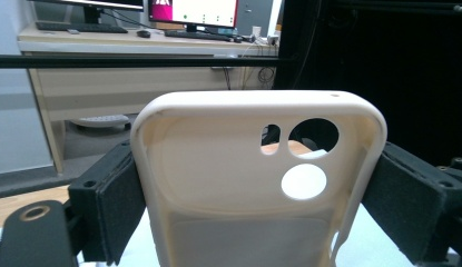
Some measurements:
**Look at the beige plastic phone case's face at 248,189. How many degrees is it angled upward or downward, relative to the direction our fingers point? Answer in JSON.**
{"direction": "down", "degrees": 4}

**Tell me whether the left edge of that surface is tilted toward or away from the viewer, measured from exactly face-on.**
toward

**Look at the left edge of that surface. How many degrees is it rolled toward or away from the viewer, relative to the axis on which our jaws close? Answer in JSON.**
{"direction": "toward", "degrees": 3}

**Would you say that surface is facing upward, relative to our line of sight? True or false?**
false

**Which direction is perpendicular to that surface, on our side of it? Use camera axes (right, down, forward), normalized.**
[0.07, 0.39, -0.92]

